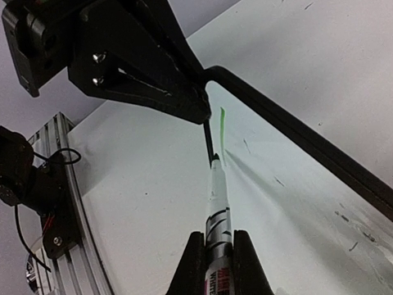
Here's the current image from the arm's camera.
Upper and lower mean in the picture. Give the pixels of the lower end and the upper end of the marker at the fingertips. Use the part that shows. 219,294 and 219,154
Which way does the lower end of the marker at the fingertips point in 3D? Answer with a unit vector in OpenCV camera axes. x=-0.08, y=0.50, z=-0.86
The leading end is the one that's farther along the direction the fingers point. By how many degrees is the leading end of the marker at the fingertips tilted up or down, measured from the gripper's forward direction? 6 deg down
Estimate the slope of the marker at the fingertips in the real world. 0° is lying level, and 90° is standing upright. 26 deg
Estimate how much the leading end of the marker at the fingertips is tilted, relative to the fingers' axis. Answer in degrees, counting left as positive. 0
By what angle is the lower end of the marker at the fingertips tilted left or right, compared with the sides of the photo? 0 deg
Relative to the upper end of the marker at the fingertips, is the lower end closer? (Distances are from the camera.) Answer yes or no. yes
